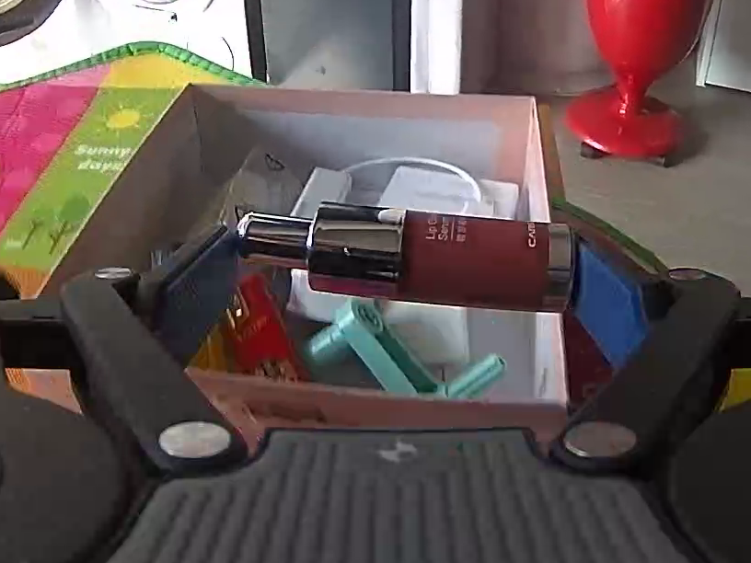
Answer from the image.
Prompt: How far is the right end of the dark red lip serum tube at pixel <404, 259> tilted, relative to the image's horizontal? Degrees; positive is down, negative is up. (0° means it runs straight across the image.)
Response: 7

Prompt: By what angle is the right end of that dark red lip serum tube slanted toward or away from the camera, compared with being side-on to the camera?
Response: 6 deg toward.

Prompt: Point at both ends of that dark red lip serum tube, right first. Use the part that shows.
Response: <573, 276> and <236, 234>

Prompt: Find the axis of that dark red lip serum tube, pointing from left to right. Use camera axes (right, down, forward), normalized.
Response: (0.98, 0.14, -0.14)

